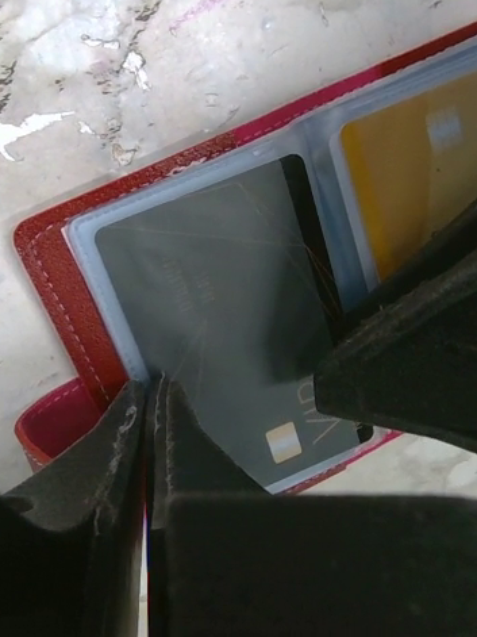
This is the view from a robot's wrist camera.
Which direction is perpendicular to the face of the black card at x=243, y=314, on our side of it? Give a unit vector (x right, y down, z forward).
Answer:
[0.29, 0.22, -0.93]
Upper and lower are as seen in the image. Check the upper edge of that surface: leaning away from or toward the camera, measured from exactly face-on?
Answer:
toward
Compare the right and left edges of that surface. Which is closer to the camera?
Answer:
left
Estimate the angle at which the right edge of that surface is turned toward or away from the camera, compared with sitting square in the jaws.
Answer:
11° away
